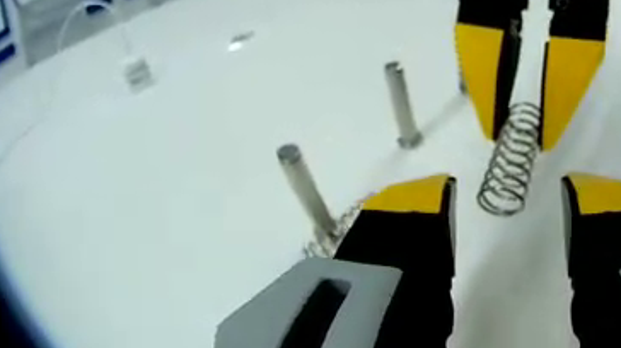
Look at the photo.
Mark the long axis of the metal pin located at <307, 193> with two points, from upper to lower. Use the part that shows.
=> <284, 145> and <332, 239>
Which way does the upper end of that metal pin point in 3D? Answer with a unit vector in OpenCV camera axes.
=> [-0.30, -0.72, -0.62]
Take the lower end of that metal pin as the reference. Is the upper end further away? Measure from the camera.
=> Nope
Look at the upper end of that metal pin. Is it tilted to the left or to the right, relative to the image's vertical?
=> Left
